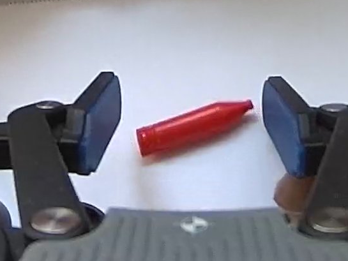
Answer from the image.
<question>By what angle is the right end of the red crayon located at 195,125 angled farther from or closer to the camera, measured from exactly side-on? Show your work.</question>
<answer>Ends: right 253,105; left 137,145
Axis, left to right (right, down, forward): x=0.94, y=-0.33, z=-0.07
Result: Closer by 1 deg.</answer>
